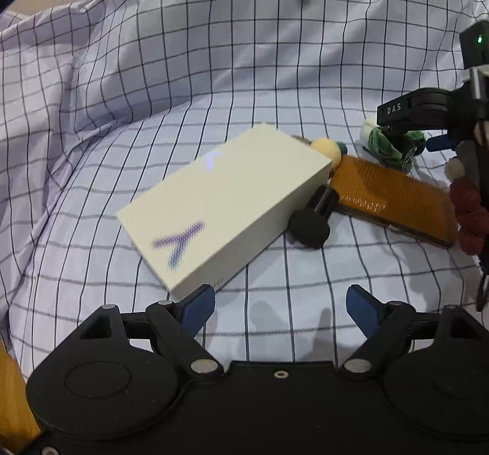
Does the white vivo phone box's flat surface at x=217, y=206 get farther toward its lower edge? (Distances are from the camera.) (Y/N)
N
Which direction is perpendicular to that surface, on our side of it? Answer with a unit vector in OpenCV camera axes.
[-0.04, -0.57, -0.82]
